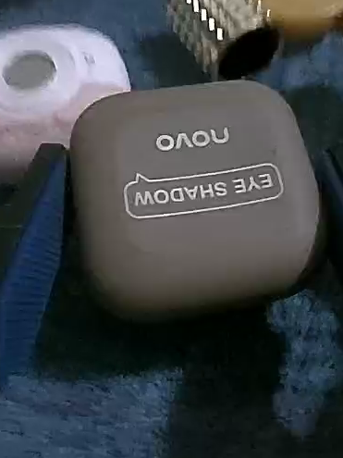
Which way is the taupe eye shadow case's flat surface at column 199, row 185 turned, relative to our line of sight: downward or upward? Up
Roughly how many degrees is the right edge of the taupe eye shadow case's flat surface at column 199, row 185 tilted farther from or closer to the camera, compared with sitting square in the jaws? Farther by 2 degrees
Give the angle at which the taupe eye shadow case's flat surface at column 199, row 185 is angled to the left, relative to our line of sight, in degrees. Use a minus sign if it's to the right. -4
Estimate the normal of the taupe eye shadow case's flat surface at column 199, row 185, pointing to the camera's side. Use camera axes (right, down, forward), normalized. [0.02, -0.32, -0.95]
